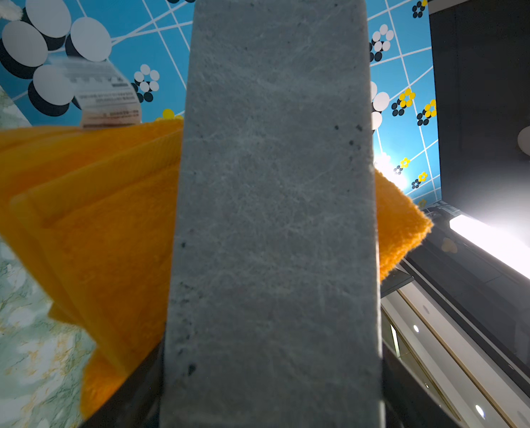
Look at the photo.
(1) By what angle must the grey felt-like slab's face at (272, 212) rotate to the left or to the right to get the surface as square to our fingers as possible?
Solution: Turn it right by 1 degree.
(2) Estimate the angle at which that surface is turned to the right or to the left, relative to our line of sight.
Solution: 0 degrees.
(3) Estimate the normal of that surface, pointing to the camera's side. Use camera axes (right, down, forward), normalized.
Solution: (-0.03, -0.10, -0.99)
